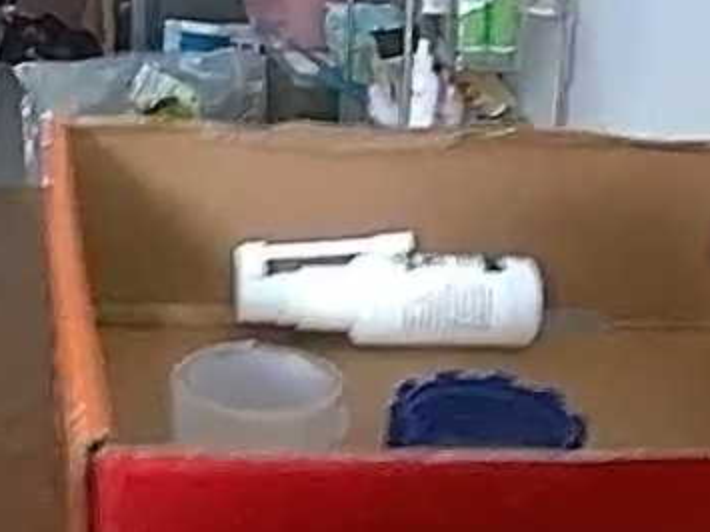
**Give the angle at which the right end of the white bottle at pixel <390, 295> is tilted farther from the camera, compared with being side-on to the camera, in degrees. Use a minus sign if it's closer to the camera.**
4

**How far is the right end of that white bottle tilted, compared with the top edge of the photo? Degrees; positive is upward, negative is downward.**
-5

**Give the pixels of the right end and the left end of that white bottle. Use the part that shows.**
<545, 308> and <235, 283>

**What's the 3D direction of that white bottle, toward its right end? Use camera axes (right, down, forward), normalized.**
x=1.00, y=0.07, z=0.04

